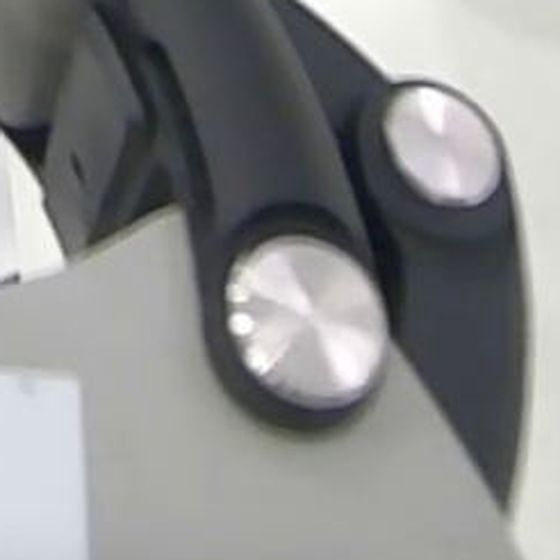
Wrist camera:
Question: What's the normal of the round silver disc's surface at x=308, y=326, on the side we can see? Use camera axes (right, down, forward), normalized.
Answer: x=0.20, y=-0.64, z=-0.74

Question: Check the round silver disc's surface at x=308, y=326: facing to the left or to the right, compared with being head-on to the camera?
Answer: Right

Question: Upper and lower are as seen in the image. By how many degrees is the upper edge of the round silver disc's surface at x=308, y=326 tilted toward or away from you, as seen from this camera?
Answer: Away by 39°

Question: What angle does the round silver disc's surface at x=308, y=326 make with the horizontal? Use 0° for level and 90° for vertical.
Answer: 63°

